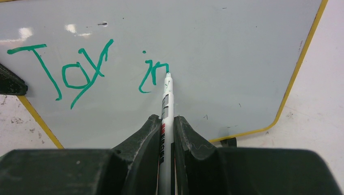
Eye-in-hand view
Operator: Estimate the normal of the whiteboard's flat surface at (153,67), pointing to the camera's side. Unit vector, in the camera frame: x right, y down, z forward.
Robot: x=0.17, y=0.59, z=-0.79
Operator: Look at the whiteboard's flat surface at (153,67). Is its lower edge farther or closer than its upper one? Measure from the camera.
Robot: Farther
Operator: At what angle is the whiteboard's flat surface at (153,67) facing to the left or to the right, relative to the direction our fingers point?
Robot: 9° right
